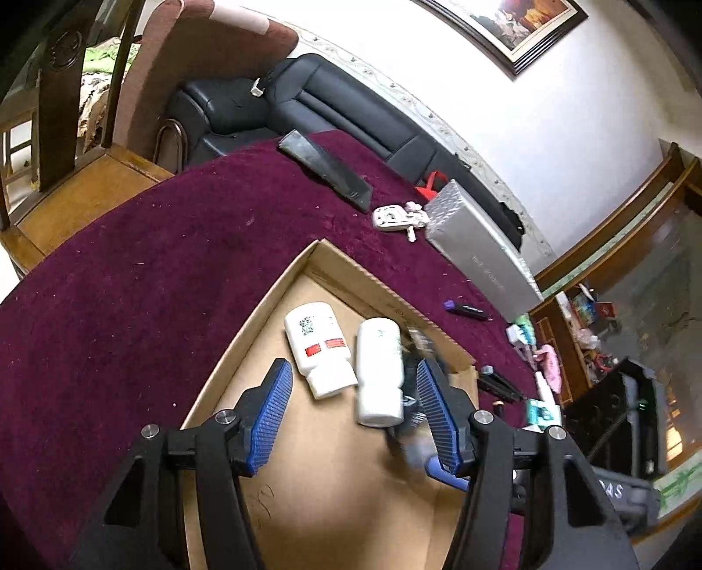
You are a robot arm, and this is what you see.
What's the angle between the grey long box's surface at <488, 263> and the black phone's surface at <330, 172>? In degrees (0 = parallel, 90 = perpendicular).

87°.

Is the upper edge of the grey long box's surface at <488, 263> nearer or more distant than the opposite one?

Nearer.

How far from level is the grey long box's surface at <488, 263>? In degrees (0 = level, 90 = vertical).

89°.

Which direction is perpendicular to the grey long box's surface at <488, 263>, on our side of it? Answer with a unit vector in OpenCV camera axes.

(-0.25, 0.59, -0.77)

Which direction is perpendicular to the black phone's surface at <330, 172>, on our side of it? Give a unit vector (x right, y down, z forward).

(0.64, -0.45, -0.63)

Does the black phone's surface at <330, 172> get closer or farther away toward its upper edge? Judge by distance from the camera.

Farther away.

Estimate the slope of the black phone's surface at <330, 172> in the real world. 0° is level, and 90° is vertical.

6°.

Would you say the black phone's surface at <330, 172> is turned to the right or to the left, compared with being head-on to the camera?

To the right.

